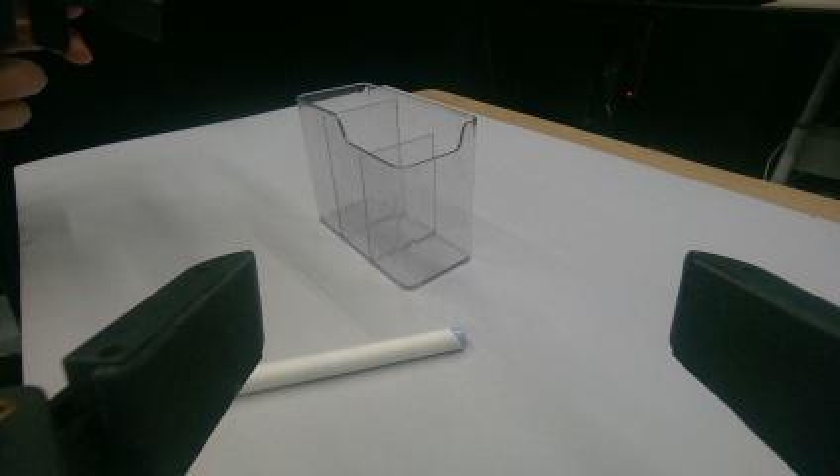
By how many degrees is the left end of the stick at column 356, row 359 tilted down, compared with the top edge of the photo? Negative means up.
12
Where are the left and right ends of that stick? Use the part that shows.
column 237, row 383 and column 465, row 336
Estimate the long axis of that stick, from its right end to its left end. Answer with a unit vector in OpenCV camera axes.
[-0.97, 0.16, -0.16]
